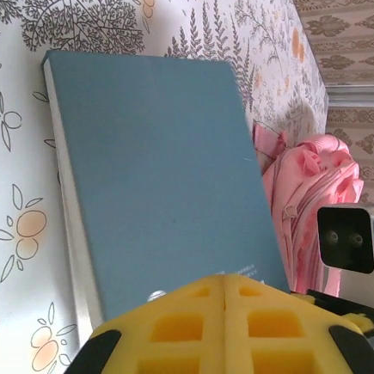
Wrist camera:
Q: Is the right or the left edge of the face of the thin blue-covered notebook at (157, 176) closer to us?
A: left
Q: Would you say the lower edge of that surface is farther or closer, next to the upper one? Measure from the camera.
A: closer
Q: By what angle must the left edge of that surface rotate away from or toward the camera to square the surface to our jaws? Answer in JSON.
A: {"turn": "away", "degrees": 42}
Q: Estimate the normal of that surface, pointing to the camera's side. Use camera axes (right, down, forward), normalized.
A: (0.59, -0.14, -0.80)
